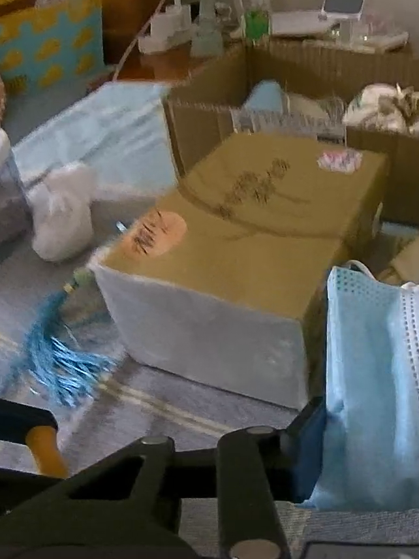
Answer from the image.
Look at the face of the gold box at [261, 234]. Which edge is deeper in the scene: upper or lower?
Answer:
Upper
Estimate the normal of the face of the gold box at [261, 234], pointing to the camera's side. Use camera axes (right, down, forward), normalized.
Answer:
x=-0.15, y=-0.72, z=-0.67
